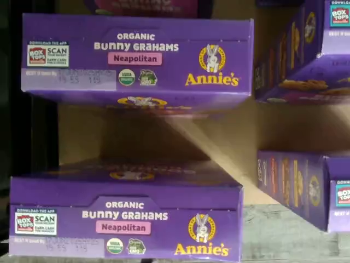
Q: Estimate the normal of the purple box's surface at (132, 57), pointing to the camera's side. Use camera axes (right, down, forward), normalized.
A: [-0.04, 0.04, -1.00]
